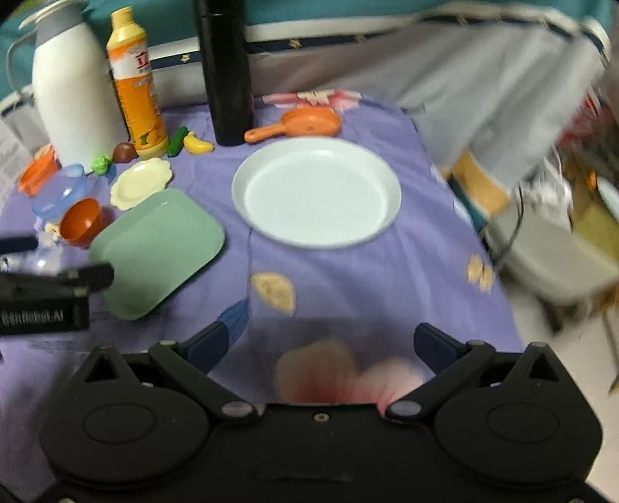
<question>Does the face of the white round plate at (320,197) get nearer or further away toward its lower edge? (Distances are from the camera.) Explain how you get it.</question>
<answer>Normal (right, down, forward): [-0.01, -0.58, -0.82]
Result: Nearer.</answer>
